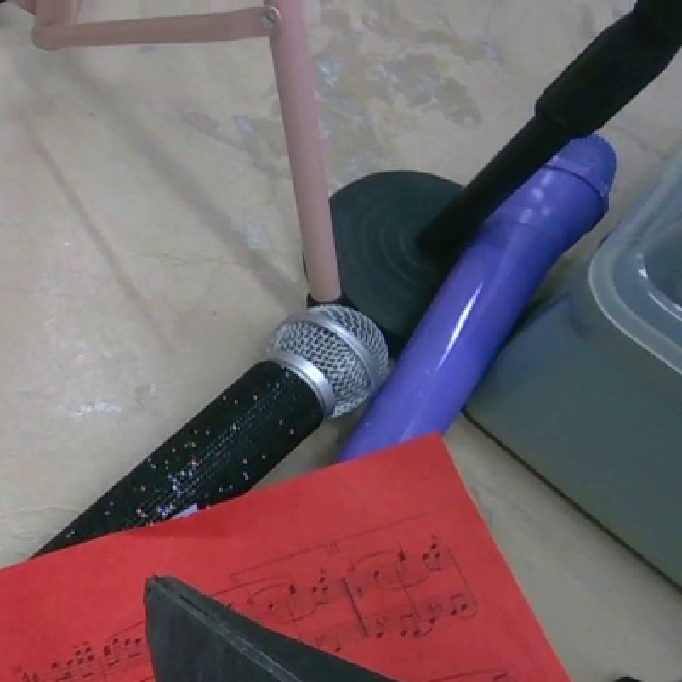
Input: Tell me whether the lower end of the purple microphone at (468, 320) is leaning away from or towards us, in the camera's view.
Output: towards
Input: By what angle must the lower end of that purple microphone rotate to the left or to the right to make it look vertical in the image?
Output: turn it right by 35°
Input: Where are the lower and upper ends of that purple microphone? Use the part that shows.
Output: (361, 473) and (598, 136)
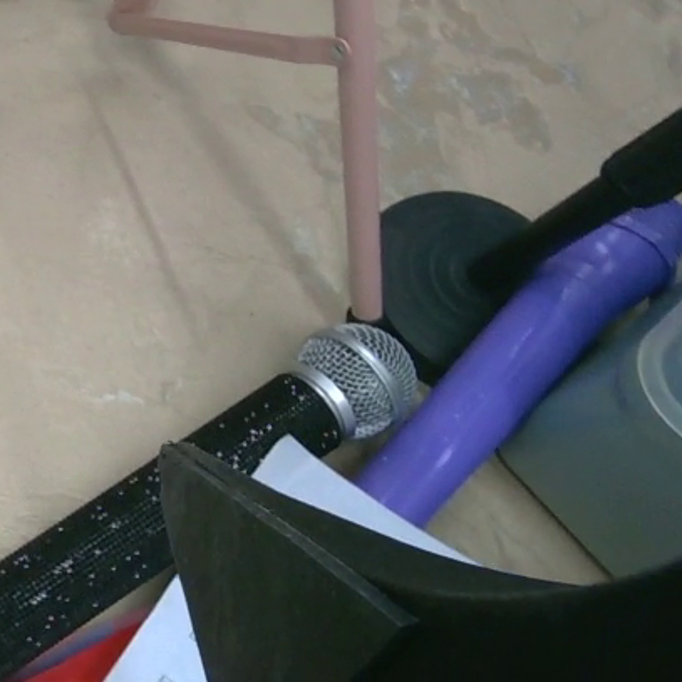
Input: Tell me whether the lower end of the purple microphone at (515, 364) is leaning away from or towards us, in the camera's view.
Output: towards
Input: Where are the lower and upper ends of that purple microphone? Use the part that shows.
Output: (384, 507) and (668, 198)
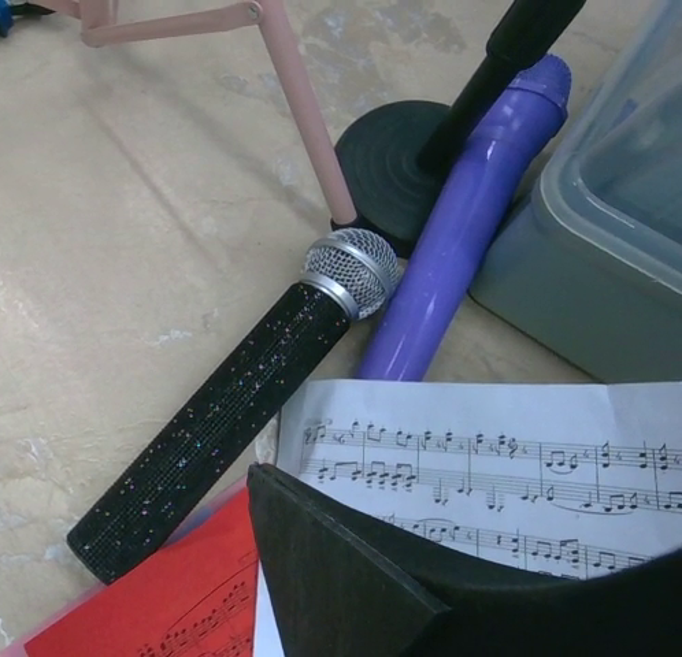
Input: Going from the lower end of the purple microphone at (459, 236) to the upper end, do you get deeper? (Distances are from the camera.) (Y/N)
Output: Y
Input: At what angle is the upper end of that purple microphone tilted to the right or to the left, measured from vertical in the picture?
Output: right by 27°
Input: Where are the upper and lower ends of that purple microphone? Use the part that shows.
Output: (550, 55) and (382, 388)
